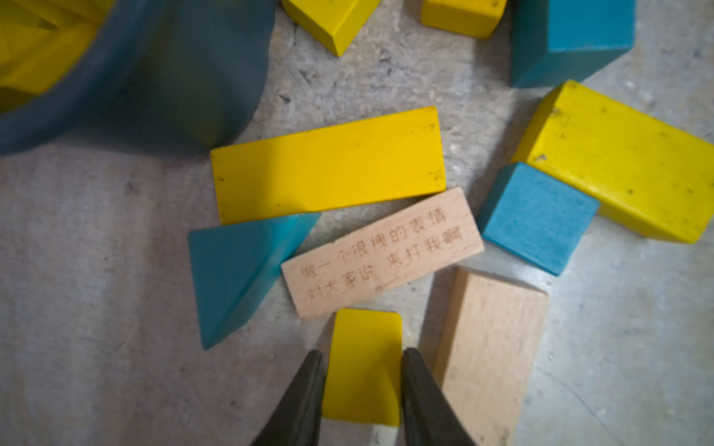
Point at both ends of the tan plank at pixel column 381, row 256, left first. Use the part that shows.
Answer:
column 290, row 295 and column 474, row 217
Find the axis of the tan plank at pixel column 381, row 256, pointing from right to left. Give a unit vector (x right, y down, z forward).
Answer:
x=-0.92, y=0.38, z=0.12
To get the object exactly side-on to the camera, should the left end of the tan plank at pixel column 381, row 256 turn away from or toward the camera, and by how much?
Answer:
turn it toward the camera by 5 degrees
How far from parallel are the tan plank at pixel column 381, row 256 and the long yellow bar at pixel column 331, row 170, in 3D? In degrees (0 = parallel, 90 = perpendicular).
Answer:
13 degrees
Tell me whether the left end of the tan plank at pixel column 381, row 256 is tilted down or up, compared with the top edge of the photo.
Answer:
down
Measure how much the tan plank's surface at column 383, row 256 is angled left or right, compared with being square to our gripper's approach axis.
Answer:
left by 7 degrees
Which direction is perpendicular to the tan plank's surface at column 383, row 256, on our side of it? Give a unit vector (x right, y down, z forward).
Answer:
x=-0.12, y=0.04, z=-0.99
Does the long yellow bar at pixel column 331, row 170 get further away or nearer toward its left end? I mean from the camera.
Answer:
further away
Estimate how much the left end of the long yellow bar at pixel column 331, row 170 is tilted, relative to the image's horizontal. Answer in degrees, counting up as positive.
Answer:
-12
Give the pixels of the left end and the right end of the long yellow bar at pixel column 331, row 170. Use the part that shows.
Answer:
column 213, row 195 and column 442, row 147
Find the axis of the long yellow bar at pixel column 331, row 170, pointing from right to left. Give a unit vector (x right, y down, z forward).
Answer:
x=-0.98, y=0.17, z=0.12
